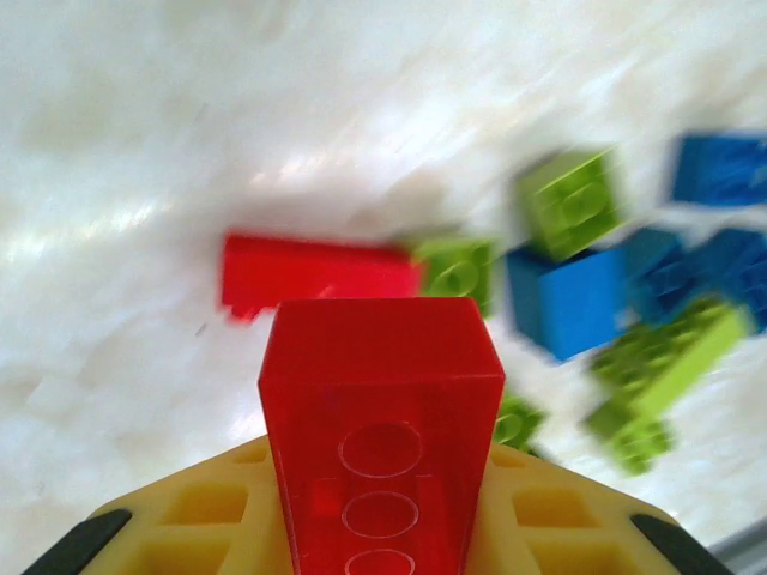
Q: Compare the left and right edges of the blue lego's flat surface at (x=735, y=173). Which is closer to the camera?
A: The left edge.
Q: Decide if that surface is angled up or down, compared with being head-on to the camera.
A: Down.
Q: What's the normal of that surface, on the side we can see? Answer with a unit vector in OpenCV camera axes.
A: (0.24, 0.26, -0.93)
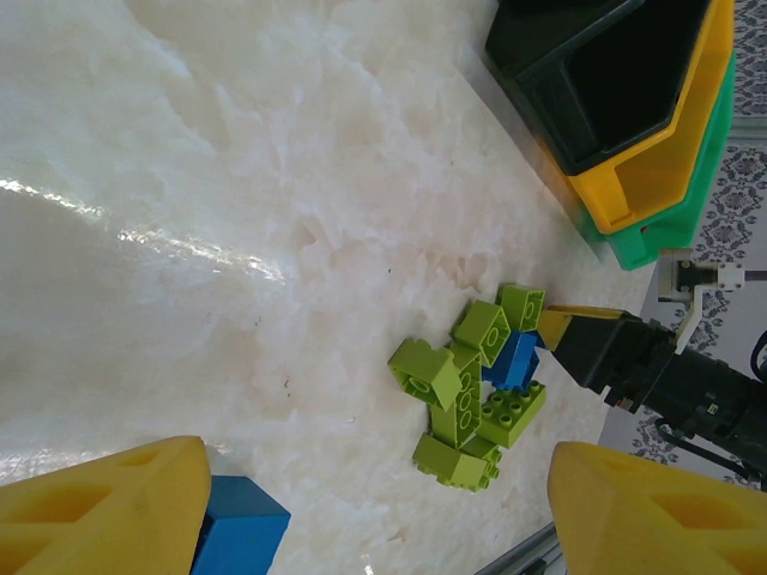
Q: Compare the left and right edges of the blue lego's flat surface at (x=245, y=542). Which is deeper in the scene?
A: The right edge.
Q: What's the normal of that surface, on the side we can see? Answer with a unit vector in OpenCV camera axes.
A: (0.75, 0.22, -0.62)
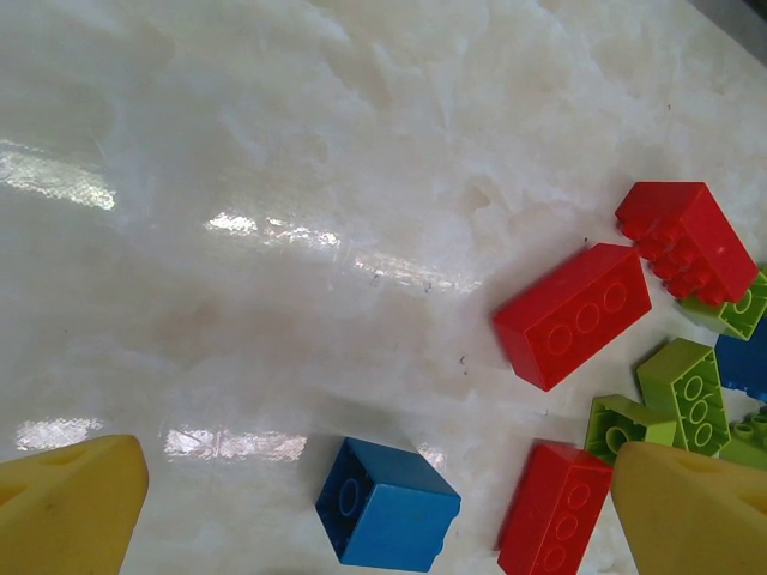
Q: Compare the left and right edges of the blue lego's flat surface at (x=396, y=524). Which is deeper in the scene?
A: The right edge.
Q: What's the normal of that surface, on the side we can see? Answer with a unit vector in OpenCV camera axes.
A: (0.38, 0.21, -0.90)
